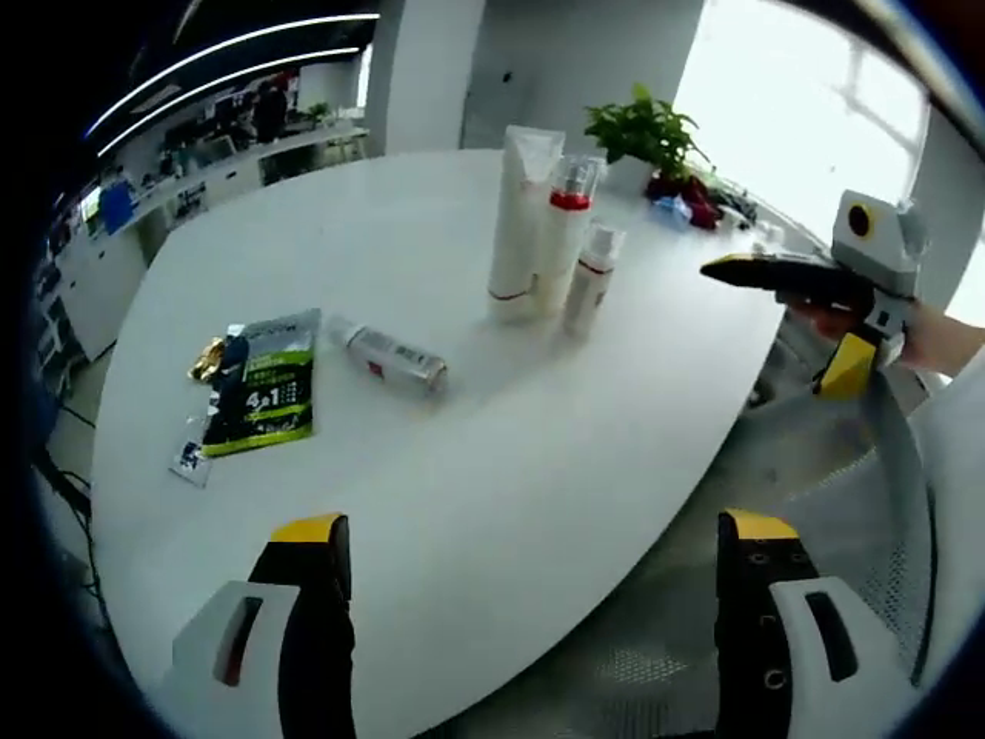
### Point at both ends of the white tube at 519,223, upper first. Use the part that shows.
537,127 and 504,321

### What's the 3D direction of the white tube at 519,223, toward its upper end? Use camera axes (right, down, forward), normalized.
[0.09, -0.70, -0.71]

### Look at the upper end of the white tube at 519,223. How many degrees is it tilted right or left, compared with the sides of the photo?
Right by 10 degrees

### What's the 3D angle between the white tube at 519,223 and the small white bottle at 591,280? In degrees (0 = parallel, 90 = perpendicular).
3 degrees

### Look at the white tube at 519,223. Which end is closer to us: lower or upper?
Upper

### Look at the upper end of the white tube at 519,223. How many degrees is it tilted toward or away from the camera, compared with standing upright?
Away by 2 degrees

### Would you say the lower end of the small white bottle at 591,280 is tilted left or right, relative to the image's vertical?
Left

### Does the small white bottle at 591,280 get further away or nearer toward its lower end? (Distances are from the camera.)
Further away

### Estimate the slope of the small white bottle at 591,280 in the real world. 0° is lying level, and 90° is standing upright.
86 degrees

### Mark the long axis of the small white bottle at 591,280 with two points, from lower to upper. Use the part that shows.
573,335 and 609,226

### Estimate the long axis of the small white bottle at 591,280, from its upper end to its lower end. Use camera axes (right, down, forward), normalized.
[-0.12, 0.73, 0.68]

